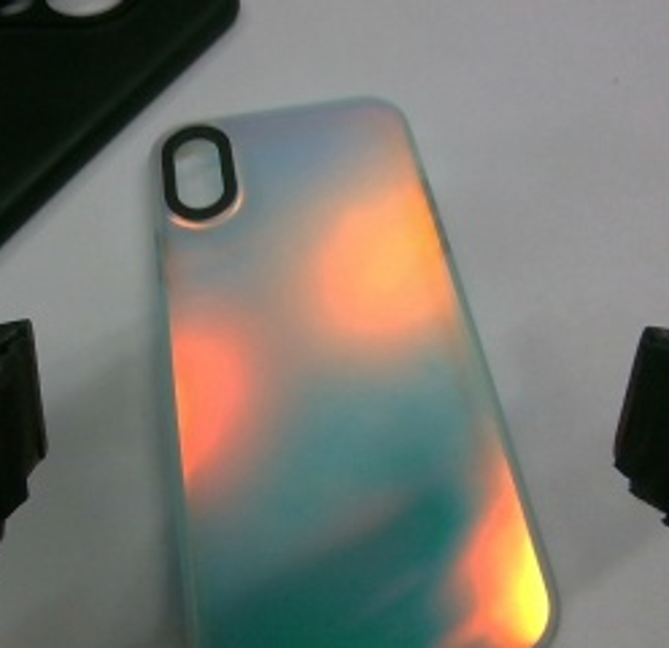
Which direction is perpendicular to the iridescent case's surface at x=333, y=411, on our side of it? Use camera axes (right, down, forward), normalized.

[0.09, -0.38, -0.92]

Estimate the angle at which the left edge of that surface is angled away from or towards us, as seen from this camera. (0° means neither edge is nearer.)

towards us by 6 deg

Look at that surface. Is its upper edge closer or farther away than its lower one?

farther away

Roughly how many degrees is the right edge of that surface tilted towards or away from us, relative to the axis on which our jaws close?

0 deg

